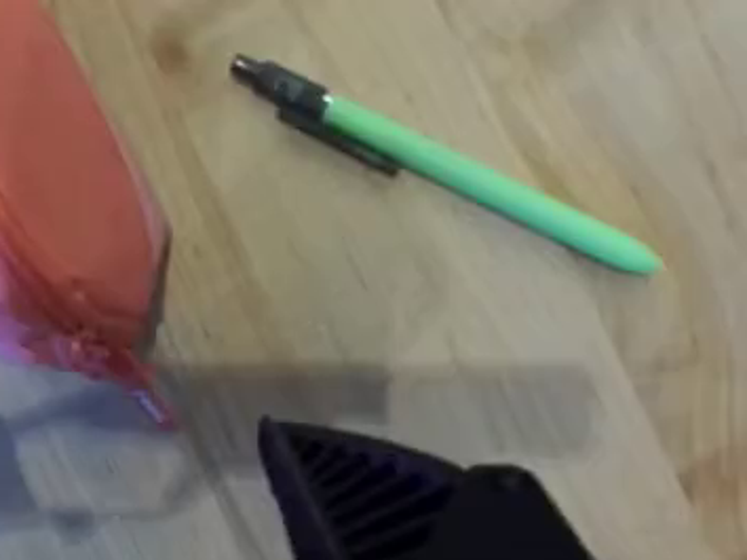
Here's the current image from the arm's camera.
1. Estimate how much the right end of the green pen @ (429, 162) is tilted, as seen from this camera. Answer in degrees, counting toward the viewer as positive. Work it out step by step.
Ends: right (661, 267); left (228, 71)
Axis, left to right (right, down, forward): [0.88, 0.45, 0.16]
Result: -9
